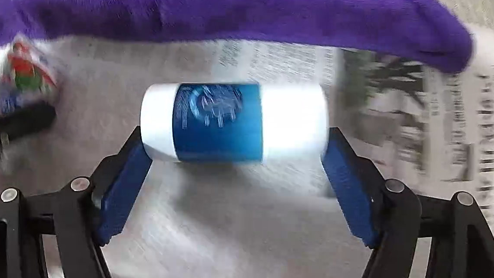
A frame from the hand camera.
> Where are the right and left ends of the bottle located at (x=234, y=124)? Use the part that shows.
(x=328, y=120) and (x=140, y=123)
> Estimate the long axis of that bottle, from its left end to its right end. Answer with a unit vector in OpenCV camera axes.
x=1.00, y=-0.03, z=0.08
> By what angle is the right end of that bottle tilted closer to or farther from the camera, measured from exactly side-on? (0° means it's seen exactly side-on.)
Farther from the camera by 2°.
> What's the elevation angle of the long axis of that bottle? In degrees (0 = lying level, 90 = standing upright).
6°.
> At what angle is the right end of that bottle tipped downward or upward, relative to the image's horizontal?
Upward by 1°.
